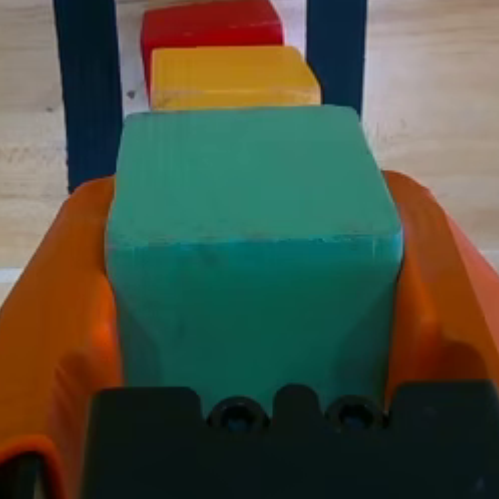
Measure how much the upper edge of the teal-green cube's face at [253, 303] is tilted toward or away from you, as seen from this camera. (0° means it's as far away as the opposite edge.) toward by 36 deg
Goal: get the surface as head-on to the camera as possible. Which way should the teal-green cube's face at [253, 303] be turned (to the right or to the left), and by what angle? turn it left by 6 deg
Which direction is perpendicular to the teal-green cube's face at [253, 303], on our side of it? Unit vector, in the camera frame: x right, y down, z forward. [0.08, 0.53, -0.84]
